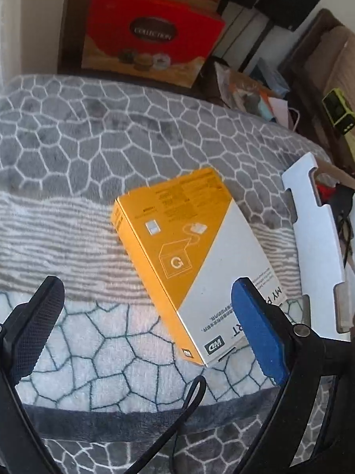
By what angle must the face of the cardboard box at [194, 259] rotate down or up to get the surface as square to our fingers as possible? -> Turn it down by 41 deg
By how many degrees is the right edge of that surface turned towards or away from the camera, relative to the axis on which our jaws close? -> Away by 14 deg
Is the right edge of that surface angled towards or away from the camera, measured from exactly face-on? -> Away
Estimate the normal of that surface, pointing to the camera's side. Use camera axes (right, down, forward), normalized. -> (0.37, -0.34, -0.86)
